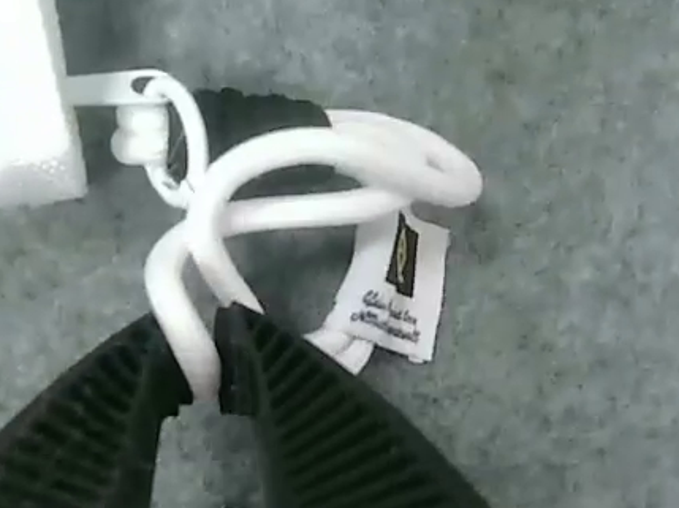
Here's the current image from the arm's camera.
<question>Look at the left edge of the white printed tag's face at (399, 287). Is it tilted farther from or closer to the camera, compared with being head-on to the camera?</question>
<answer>Closer.</answer>
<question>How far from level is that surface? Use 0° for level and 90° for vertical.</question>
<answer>8°.</answer>
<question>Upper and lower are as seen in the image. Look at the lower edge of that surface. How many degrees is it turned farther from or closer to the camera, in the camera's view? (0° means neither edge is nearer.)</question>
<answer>3° farther.</answer>
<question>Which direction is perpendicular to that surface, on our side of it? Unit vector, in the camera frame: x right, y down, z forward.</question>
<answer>[0.39, 0.00, -0.92]</answer>
